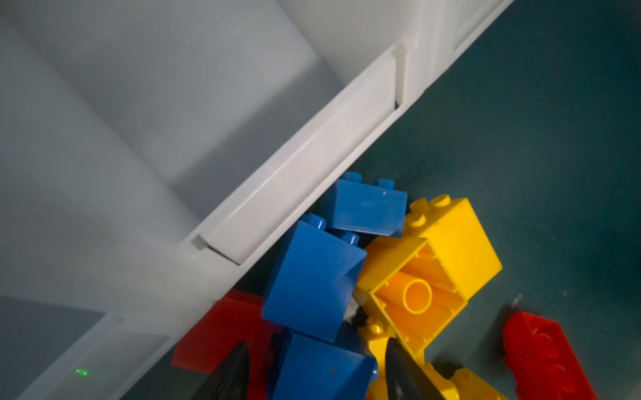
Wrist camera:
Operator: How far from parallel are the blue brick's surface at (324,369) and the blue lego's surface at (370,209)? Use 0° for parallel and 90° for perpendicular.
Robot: 2 deg
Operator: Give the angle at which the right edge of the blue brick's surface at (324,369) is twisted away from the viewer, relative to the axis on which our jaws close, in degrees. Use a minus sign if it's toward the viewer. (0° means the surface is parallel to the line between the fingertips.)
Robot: 9
